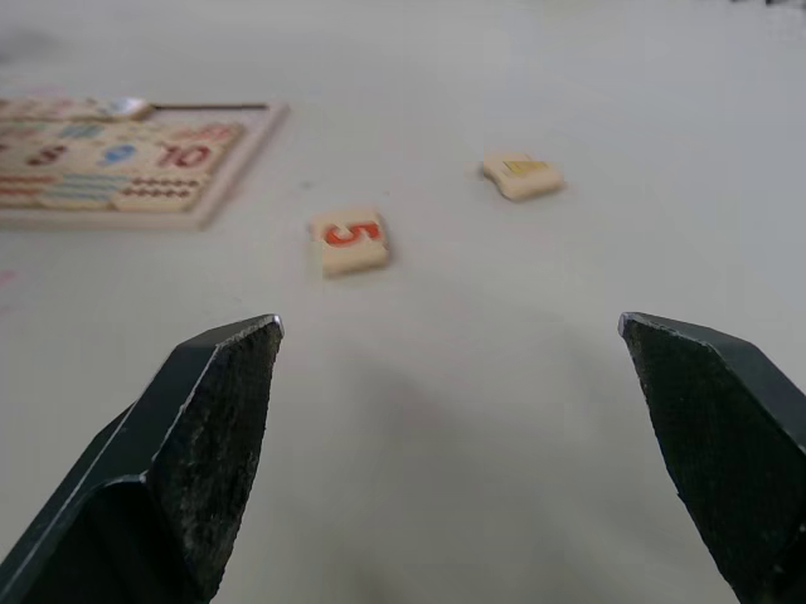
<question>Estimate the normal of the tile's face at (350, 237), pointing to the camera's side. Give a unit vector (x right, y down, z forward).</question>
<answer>[-0.09, -0.70, -0.70]</answer>
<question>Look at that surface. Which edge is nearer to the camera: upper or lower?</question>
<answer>the lower edge</answer>
